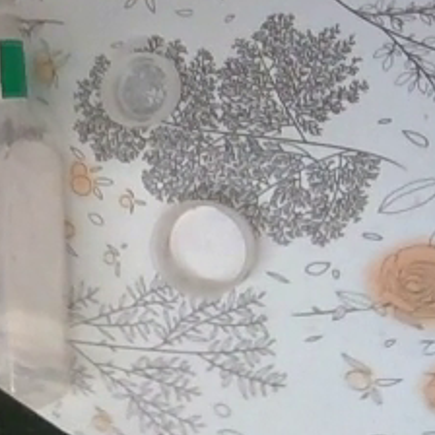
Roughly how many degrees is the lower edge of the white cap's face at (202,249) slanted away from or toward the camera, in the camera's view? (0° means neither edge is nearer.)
Away by 8 degrees
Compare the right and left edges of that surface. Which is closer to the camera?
Right
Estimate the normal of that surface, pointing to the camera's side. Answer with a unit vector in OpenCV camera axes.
x=-0.42, y=0.09, z=-0.90
